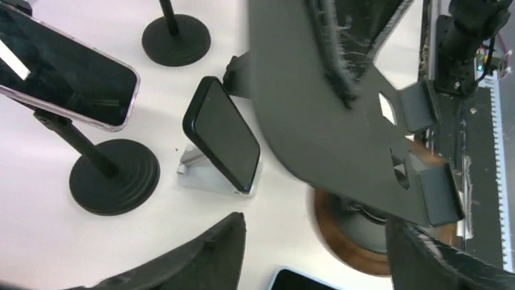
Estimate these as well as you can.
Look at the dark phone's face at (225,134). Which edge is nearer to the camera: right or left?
left
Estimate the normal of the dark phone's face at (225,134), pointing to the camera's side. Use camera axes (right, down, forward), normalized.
(0.90, 0.03, -0.43)
